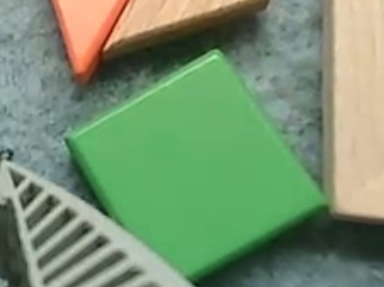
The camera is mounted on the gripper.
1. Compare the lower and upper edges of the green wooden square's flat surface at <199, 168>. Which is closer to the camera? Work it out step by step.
Normal (right, down, forward): x=0.06, y=-0.21, z=-0.98
Result: lower
